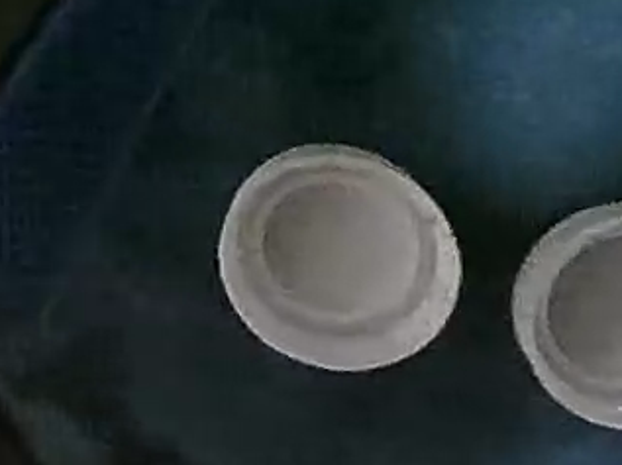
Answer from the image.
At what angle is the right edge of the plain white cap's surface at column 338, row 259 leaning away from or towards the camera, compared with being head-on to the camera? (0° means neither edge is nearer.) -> 0°.
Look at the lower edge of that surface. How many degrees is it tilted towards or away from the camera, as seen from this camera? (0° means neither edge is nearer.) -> 11° away.
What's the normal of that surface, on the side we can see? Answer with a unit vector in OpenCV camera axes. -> (-0.03, 0.16, -0.99)
